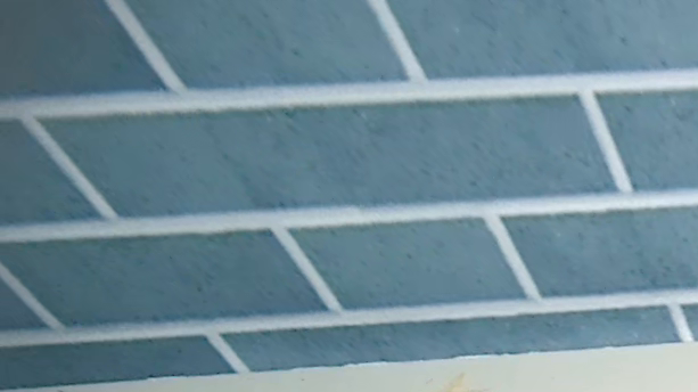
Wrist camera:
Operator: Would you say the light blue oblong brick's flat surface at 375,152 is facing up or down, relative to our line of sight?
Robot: Down
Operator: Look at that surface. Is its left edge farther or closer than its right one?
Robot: Farther
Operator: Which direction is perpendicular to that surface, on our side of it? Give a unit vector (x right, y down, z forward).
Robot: (-0.46, 0.43, -0.78)
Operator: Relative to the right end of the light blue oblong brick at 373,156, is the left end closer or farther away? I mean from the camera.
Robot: Farther away
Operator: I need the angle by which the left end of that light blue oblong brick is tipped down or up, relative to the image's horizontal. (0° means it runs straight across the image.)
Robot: 5 degrees down
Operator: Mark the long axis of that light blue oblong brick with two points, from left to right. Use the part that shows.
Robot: 81,179 and 597,138
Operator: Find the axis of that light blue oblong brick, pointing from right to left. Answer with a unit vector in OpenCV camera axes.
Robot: (-0.78, 0.23, 0.59)
